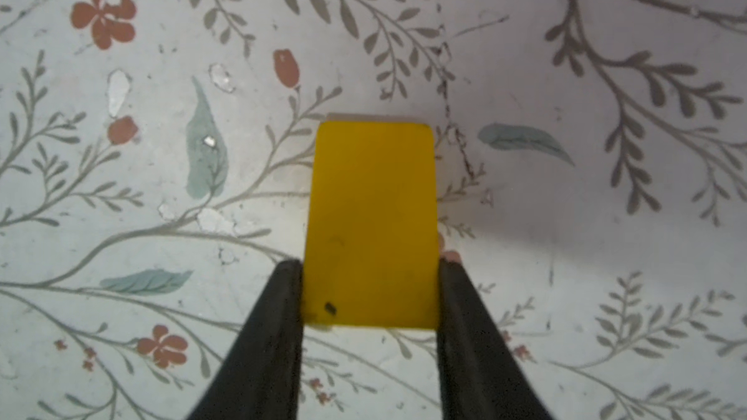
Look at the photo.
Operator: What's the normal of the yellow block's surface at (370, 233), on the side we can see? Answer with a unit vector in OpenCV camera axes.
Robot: x=-0.02, y=-0.16, z=-0.99
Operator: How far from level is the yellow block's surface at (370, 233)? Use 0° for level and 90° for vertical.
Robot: 42 deg
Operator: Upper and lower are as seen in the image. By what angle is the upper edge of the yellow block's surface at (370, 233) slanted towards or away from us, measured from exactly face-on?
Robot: Away by 6 deg
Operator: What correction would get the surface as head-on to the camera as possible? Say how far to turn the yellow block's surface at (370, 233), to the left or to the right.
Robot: Turn it right by 2 deg
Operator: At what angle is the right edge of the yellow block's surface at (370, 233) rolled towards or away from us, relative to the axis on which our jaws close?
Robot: Towards by 2 deg
